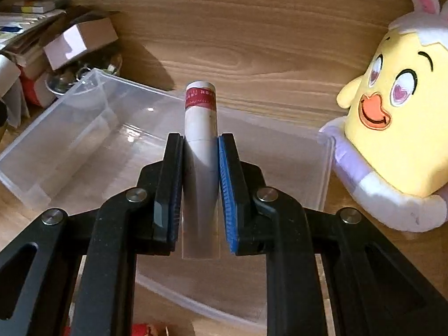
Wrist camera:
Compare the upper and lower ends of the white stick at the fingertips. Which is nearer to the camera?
Lower.

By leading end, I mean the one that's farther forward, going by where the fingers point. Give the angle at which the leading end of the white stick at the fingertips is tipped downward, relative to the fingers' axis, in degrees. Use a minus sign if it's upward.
-39

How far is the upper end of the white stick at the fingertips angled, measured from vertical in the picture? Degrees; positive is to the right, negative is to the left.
-1

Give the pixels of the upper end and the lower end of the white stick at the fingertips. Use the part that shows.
(200, 81) and (202, 258)

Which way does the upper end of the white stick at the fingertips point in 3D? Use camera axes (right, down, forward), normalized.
x=-0.05, y=-0.96, z=0.28

